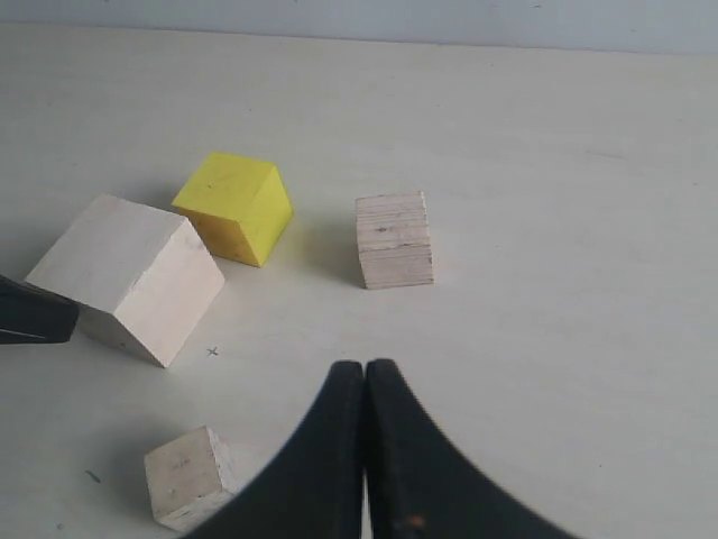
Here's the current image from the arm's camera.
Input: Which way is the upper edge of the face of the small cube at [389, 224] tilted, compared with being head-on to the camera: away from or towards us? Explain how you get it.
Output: Normal (right, down, forward): x=-0.15, y=-0.55, z=-0.82
Result: away from us
